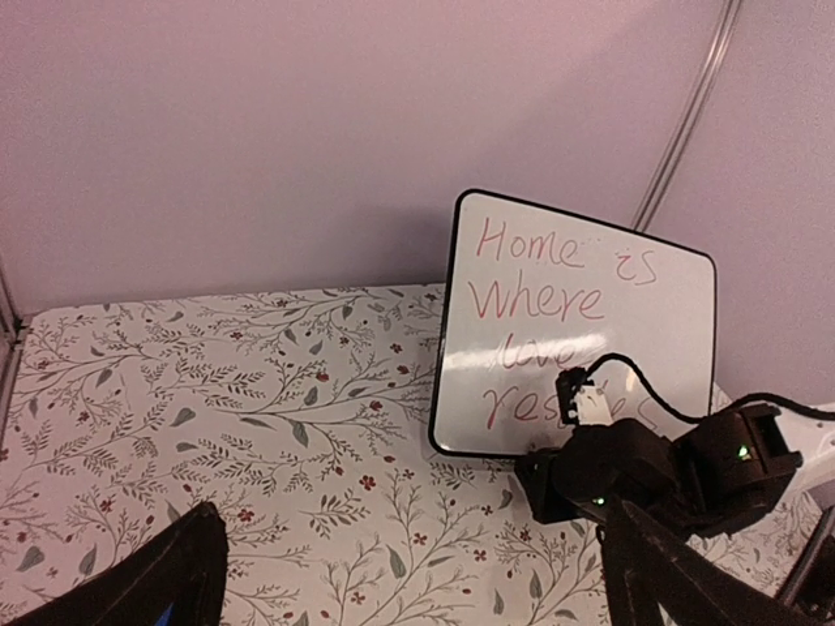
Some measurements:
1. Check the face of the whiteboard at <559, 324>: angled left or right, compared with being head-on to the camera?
right
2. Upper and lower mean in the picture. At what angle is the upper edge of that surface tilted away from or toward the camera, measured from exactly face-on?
away from the camera by 5°
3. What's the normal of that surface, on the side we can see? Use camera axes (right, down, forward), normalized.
[0.20, -0.10, -0.97]
